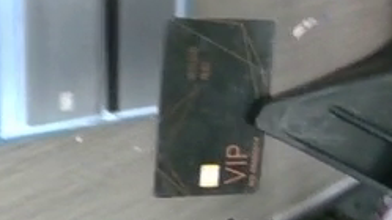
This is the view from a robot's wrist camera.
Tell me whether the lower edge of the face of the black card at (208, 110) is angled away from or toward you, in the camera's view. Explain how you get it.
Normal (right, down, forward): (0.28, 0.28, -0.92)
Result: Away from me

